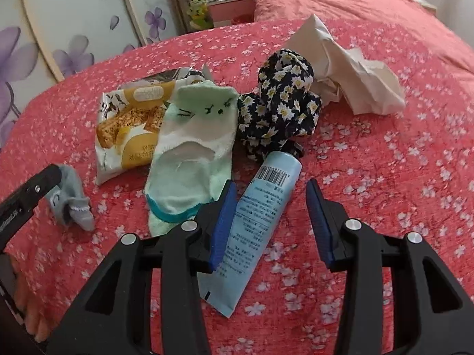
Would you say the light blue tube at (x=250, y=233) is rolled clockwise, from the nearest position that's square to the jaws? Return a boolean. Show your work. Ends: upper (x=285, y=152); lower (x=212, y=311)
Axis, lower to upper (right, down, forward): (0.44, -0.86, 0.24)
Fingers: (0.16, -0.45, 0.88)
Result: True
